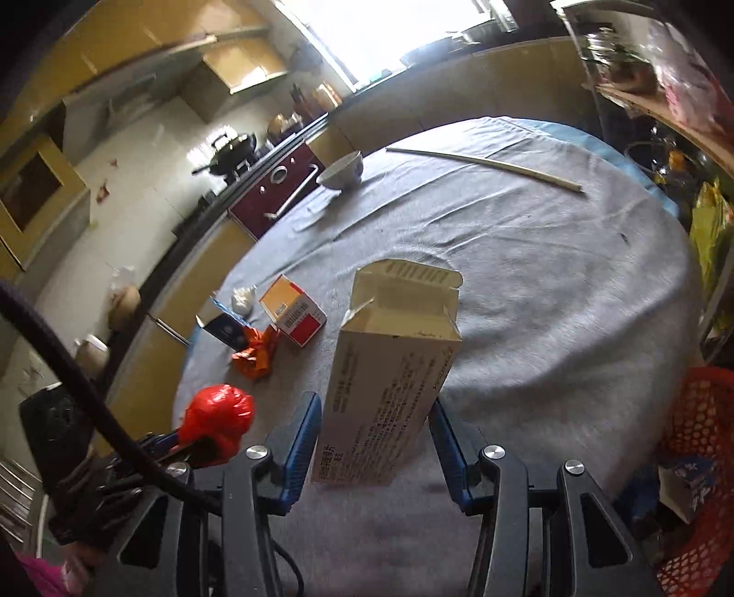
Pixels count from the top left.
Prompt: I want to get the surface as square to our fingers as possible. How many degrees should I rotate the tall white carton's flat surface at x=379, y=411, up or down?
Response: Turn it up by 11°.

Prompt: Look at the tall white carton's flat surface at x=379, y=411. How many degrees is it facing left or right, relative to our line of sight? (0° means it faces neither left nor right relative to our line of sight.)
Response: Right by 5°.

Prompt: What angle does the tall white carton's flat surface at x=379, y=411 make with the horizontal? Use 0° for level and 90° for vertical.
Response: 72°.

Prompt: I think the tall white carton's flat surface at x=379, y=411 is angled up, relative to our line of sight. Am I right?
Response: No.

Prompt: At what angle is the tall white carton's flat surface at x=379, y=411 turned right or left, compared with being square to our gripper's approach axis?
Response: Right by 2°.

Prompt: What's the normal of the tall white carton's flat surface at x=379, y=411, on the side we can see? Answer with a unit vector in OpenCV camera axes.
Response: x=0.03, y=0.35, z=-0.94

